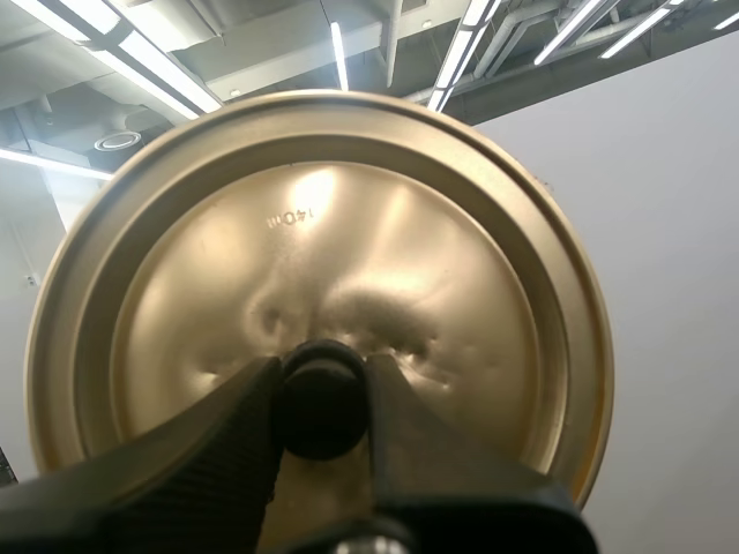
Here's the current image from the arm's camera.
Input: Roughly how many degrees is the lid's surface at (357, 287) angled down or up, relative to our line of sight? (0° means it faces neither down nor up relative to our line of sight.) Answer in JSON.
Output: {"direction": "none", "degrees": 0}
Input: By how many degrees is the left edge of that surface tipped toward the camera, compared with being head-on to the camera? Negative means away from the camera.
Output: 1
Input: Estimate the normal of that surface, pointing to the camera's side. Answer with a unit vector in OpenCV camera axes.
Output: [0.04, -0.02, -1.00]
